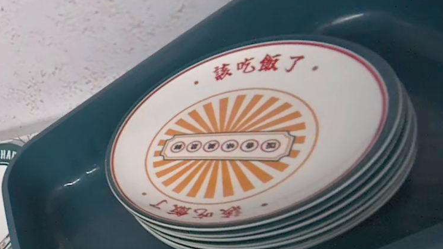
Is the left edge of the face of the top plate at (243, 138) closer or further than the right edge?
further
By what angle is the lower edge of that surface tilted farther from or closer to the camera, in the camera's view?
43 deg closer to the camera
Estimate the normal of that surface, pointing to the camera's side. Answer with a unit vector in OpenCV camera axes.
x=-0.23, y=-0.69, z=-0.68
